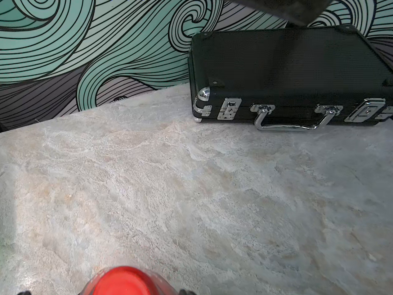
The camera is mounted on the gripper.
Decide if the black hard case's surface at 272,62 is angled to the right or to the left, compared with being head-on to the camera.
Right.
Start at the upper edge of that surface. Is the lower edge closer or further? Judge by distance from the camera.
Closer.
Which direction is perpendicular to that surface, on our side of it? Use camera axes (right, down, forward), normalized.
(0.23, -0.66, -0.72)
